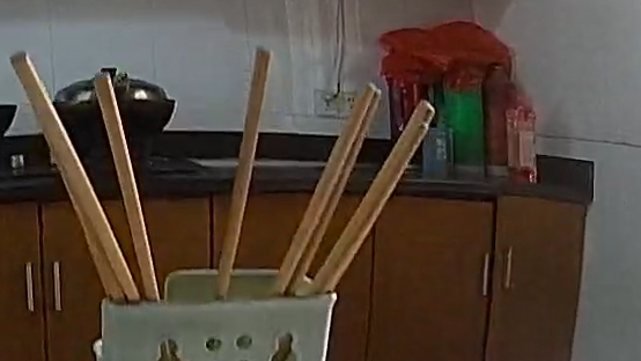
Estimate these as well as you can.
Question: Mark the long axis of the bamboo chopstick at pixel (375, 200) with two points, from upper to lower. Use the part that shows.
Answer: (429, 103) and (316, 296)

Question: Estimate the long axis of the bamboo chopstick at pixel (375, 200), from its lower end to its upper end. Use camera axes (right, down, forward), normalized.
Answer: [0.51, -0.85, -0.10]

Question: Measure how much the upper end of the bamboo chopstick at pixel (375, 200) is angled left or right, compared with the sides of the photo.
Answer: right by 30 degrees

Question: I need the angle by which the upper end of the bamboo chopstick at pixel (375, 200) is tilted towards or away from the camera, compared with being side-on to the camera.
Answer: towards the camera by 5 degrees

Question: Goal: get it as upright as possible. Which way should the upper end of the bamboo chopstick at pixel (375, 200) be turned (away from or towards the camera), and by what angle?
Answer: turn it away from the camera by 1 degree

